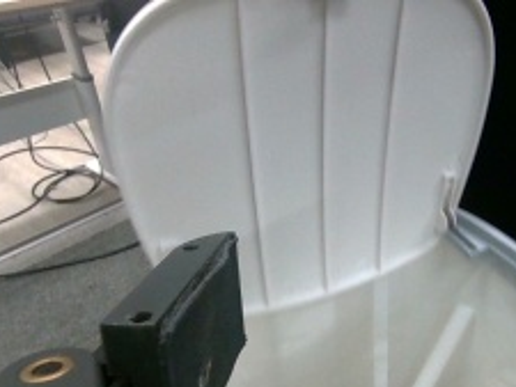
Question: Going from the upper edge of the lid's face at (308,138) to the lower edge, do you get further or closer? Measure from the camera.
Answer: Further

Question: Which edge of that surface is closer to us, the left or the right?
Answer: The left edge

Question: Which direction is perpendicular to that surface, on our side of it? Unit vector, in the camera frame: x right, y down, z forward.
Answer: (0.32, 0.47, -0.82)

